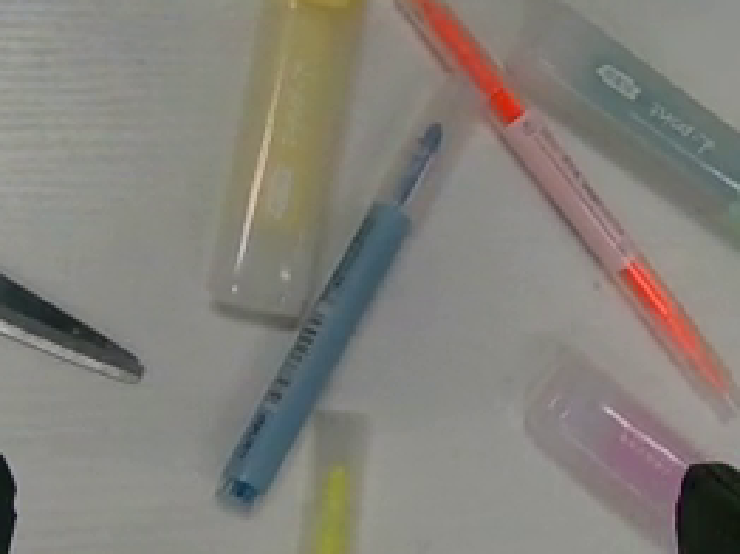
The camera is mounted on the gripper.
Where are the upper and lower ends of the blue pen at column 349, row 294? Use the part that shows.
column 468, row 83 and column 231, row 502
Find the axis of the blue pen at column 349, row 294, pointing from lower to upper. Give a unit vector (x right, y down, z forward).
[0.47, -0.83, 0.32]
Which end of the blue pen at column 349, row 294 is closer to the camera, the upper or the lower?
Lower
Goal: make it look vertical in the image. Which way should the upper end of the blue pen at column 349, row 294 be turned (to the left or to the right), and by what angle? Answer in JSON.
{"turn": "left", "degrees": 29}
